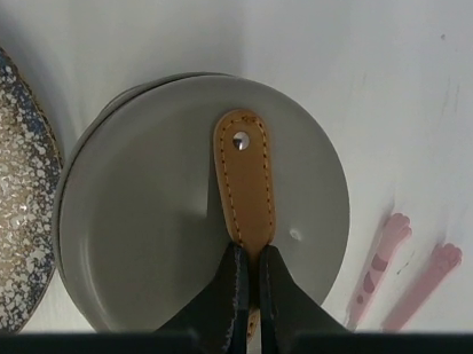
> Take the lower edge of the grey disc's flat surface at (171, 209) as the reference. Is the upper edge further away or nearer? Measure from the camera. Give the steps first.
Normal (right, down, forward): [0.24, 0.11, -0.97]
Result: Nearer
